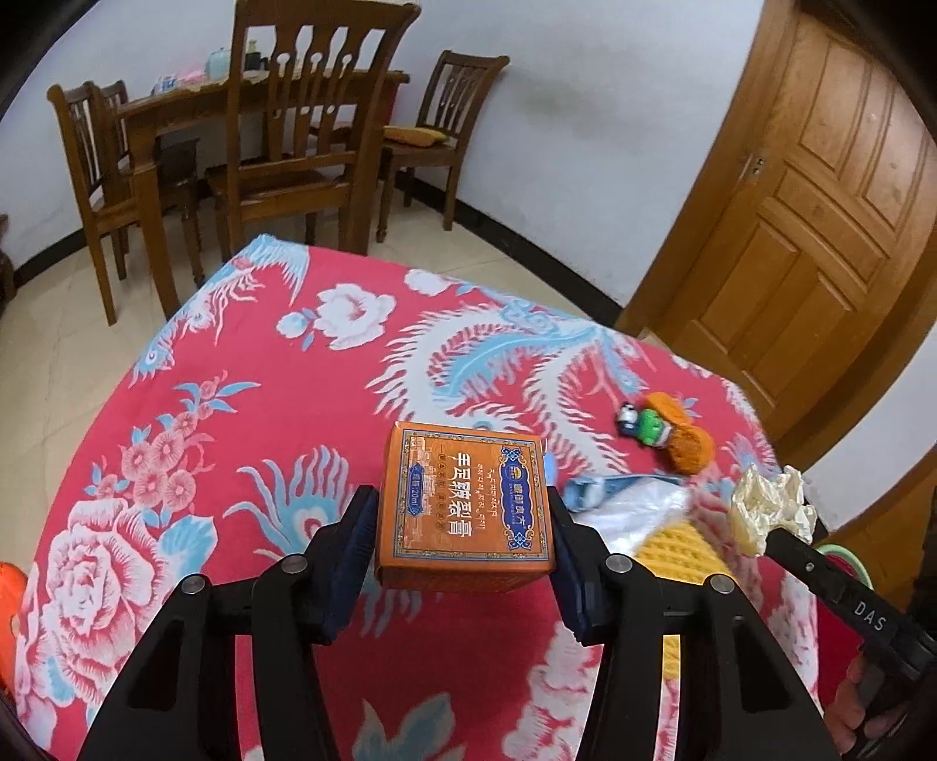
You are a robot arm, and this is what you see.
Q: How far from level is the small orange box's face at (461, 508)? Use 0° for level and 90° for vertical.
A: 7°
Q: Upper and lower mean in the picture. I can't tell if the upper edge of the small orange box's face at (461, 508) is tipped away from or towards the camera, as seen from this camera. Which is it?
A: away
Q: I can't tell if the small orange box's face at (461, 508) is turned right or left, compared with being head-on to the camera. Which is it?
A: right
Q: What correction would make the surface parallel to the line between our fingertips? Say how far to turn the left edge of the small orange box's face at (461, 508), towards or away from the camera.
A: turn it 8° away from the camera
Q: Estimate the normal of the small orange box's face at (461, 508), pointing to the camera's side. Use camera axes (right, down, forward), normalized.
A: [0.16, -0.62, -0.77]
